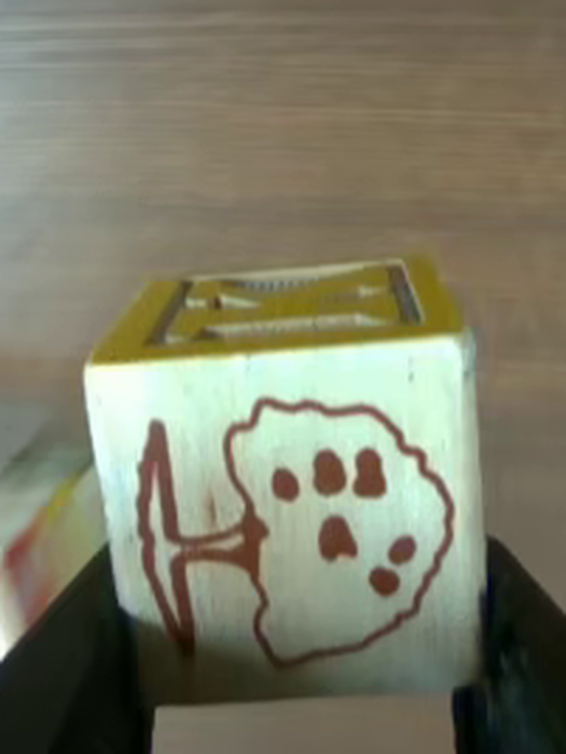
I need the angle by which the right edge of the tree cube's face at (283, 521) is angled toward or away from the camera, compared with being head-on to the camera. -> 3° toward
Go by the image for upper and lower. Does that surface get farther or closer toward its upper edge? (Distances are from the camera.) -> closer
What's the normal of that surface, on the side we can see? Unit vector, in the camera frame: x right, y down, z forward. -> x=-0.04, y=0.26, z=-0.96
